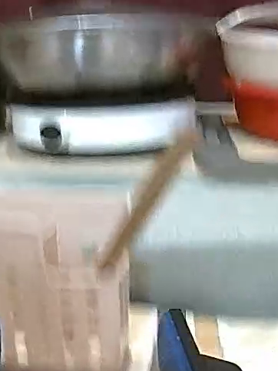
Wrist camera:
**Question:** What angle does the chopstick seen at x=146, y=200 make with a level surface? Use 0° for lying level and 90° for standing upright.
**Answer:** 55°

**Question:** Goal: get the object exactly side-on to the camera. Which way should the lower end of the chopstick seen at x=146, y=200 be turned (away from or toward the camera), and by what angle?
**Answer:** turn it toward the camera by 41°

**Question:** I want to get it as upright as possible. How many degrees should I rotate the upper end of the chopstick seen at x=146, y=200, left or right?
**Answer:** turn it left by 26°

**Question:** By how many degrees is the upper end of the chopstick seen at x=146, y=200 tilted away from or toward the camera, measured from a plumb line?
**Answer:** toward the camera by 26°

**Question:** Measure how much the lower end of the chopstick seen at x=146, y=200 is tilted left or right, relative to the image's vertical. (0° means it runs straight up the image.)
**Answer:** left by 32°

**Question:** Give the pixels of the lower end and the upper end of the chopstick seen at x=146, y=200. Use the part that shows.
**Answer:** x=101, y=272 and x=191, y=127

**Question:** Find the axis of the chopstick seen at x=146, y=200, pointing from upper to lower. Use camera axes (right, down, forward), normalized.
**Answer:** [-0.40, 0.67, 0.63]

